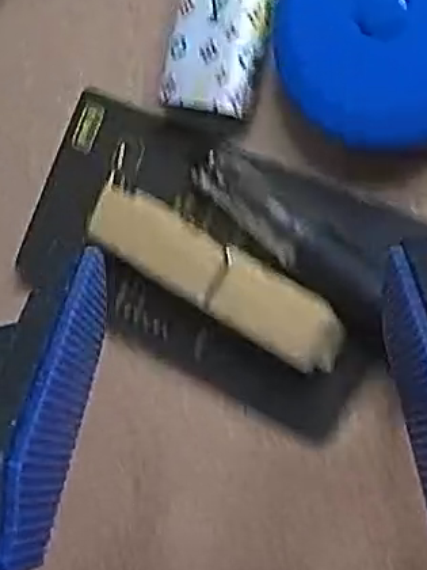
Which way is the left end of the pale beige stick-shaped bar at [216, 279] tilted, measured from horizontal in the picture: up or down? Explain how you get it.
Ends: left [96, 197]; right [339, 357]
Result: Up.
